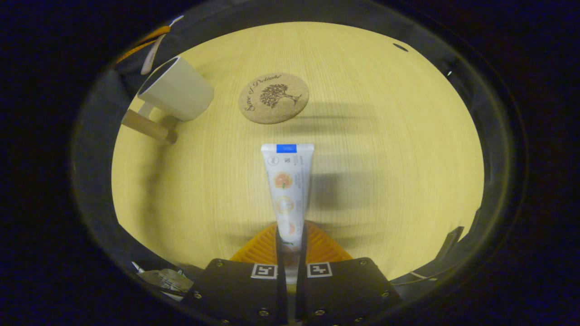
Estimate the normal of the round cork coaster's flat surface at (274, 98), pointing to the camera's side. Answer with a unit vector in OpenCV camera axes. (-0.12, -0.13, -0.98)
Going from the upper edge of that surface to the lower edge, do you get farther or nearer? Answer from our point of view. nearer
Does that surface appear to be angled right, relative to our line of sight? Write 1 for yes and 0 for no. 0
